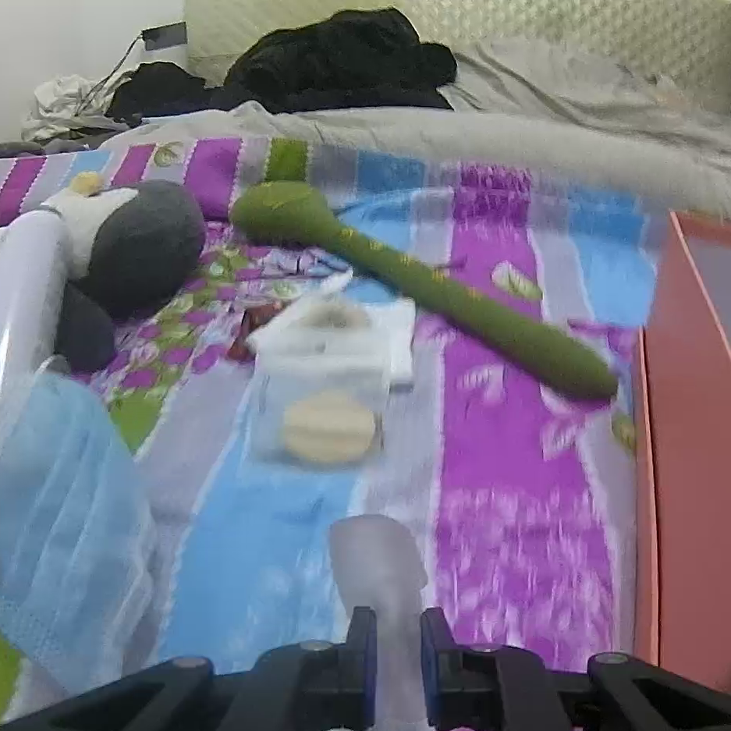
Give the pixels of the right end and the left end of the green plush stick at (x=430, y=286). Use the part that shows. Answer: (x=610, y=399) and (x=241, y=188)
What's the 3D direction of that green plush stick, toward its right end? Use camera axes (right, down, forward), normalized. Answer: (0.59, 0.46, -0.66)
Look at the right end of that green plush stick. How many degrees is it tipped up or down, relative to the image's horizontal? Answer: 30° down
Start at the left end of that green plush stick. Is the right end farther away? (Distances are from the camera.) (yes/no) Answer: No
